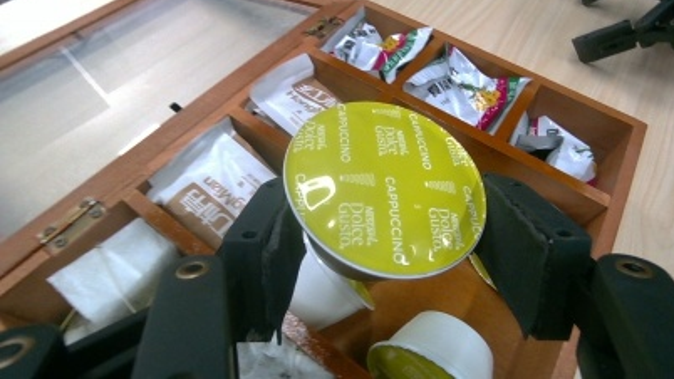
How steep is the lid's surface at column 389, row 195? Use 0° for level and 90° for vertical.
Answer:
3°
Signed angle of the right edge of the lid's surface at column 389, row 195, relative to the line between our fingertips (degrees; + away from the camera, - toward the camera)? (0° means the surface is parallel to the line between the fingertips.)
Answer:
7
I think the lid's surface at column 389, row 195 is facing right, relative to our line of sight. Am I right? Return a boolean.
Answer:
True
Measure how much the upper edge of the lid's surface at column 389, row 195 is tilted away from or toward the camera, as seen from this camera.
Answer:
Away by 30°
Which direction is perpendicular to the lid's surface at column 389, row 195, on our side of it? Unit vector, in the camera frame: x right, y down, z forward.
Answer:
[0.07, -0.51, -0.86]
